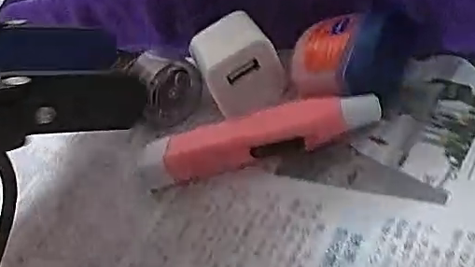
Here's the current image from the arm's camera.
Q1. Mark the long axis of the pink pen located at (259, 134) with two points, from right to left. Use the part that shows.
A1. (379, 101) and (141, 172)

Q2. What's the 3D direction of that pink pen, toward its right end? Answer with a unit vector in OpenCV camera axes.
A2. [0.90, -0.25, -0.36]

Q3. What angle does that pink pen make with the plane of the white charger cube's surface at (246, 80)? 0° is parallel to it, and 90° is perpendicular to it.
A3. 24°

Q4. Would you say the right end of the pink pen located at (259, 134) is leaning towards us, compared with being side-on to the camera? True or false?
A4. True

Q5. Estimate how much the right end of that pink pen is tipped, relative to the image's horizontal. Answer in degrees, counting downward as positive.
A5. -16

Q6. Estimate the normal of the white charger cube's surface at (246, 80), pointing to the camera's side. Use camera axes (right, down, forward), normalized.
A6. [0.22, 0.44, -0.87]

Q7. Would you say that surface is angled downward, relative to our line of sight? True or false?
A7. True

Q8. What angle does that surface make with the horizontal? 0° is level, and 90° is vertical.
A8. 83°

